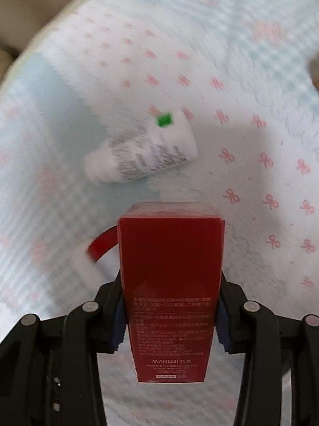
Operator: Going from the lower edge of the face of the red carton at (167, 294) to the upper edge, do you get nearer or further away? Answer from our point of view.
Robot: Nearer.
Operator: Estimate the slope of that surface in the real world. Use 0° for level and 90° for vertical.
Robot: 16°.
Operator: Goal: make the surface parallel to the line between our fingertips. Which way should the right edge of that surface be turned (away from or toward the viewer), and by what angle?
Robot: 0°.
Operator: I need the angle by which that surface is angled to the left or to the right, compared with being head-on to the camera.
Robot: 1° left.
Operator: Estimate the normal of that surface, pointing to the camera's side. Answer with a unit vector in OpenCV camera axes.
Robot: (-0.05, 0.15, -0.99)
